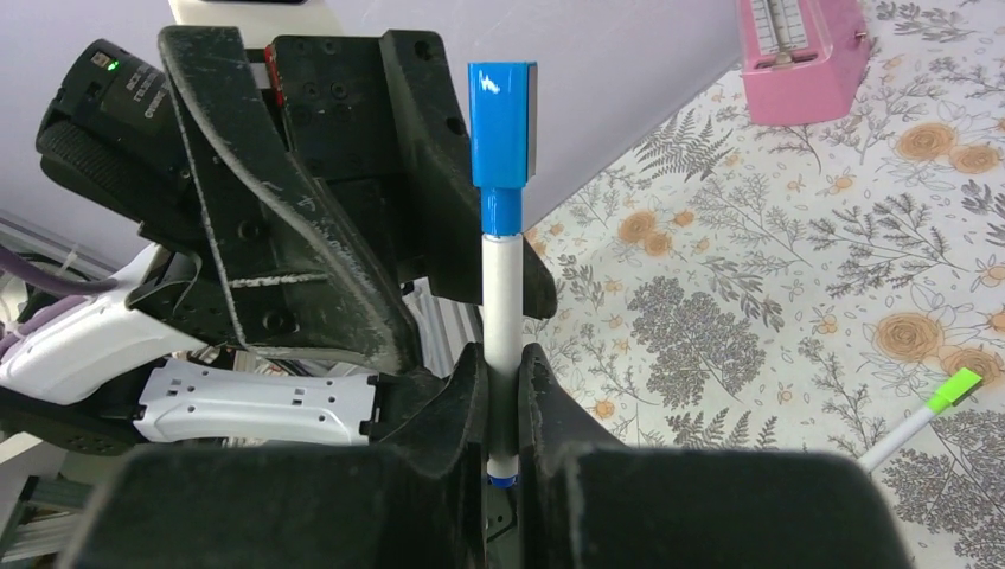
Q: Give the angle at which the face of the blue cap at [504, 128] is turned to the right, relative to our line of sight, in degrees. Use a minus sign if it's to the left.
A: -5
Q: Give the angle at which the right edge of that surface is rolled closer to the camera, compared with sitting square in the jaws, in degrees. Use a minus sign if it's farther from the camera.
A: 4
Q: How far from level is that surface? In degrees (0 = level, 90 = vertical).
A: 65 deg.
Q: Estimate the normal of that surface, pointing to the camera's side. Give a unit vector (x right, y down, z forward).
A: x=-0.08, y=0.41, z=-0.91
